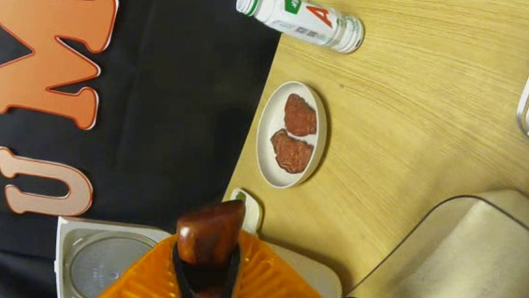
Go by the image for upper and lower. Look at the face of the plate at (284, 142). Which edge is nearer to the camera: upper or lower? Lower.
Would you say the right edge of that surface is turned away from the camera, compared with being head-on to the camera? No.
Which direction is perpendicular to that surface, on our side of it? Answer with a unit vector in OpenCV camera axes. (-0.88, -0.07, -0.47)
